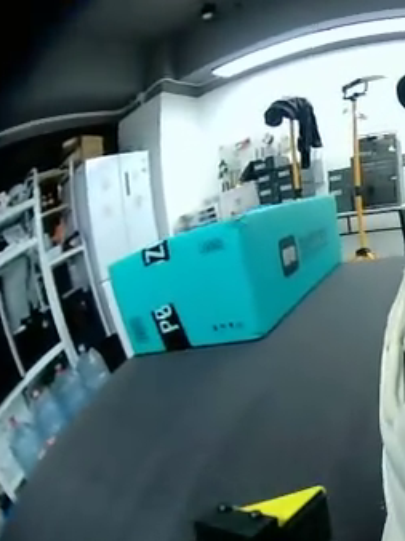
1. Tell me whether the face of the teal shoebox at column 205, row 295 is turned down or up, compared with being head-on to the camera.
down
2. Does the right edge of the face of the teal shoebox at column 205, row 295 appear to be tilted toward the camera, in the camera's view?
yes
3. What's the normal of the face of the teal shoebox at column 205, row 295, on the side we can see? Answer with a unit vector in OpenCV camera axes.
x=-0.57, y=0.29, z=-0.77
